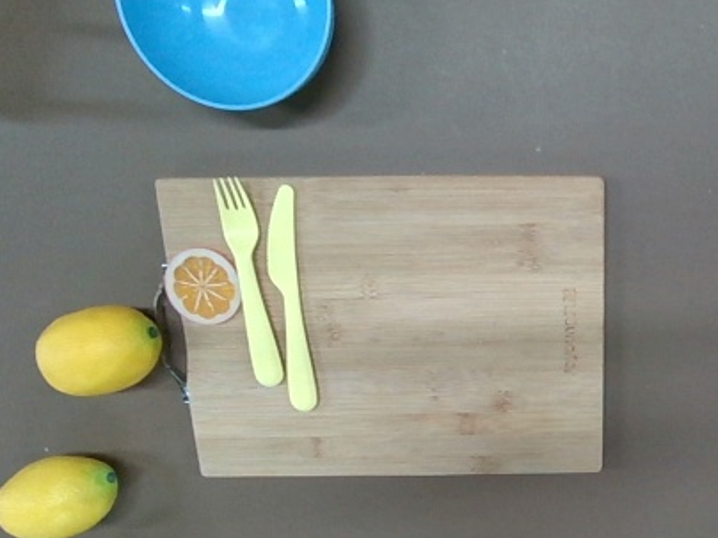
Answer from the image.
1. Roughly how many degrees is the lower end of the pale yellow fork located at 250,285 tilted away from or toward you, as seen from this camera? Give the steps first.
Ends: lower 270,386; upper 230,178
Axis, upper to lower (right, down, forward): x=0.13, y=0.99, z=0.10
Result: away by 6°
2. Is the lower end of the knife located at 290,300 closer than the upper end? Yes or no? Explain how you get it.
Ends: lower 305,411; upper 275,185
Axis, upper to lower (right, down, forward): x=0.09, y=0.99, z=0.11
Result: no
